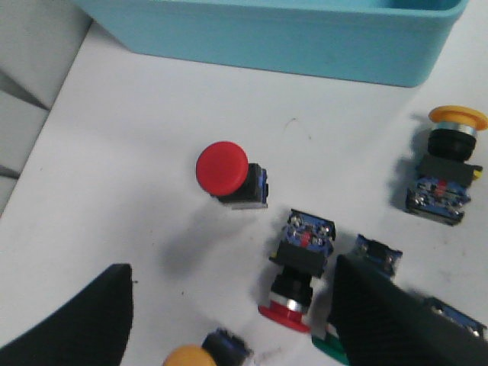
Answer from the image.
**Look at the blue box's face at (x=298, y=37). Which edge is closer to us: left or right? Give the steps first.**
Normal (right, down, forward): [-0.26, 0.96, -0.08]
Result: right

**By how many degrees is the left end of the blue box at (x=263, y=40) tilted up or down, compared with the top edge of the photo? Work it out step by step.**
Ends: left (x=76, y=26); right (x=456, y=53)
Result: up by 4°

